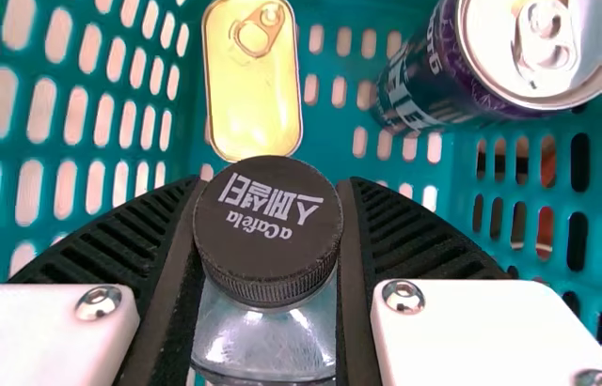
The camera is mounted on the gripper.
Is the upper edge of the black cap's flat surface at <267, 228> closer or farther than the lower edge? farther
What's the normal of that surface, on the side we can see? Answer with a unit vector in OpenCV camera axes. [0.01, -0.58, -0.82]
